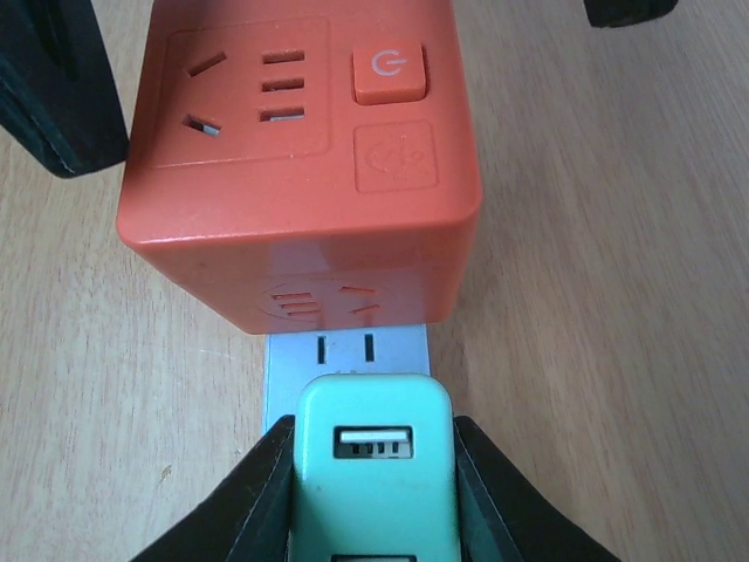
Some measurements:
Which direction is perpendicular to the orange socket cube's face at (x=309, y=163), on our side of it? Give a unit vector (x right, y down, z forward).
x=-0.06, y=-0.32, z=-0.95
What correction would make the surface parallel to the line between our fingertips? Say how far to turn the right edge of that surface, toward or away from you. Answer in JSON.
{"turn": "away", "degrees": 3}
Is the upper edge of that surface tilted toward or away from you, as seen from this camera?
away
